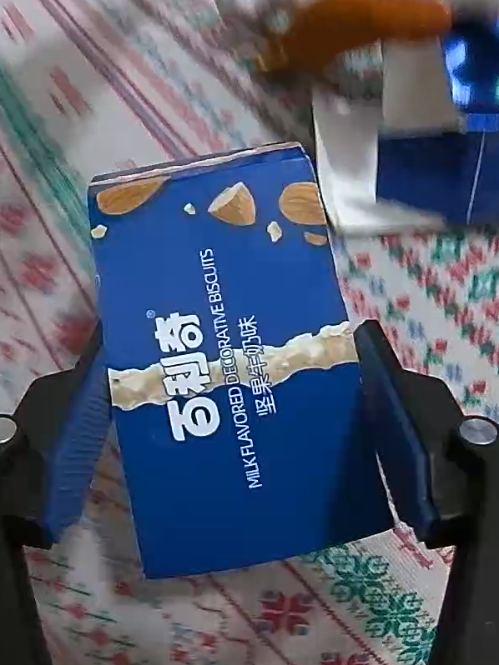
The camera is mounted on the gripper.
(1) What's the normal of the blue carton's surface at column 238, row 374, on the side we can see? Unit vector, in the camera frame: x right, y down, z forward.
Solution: x=0.00, y=-0.13, z=-0.99
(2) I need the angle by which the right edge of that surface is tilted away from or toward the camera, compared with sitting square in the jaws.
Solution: Toward by 1 degree
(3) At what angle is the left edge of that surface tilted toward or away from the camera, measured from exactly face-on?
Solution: Away by 1 degree
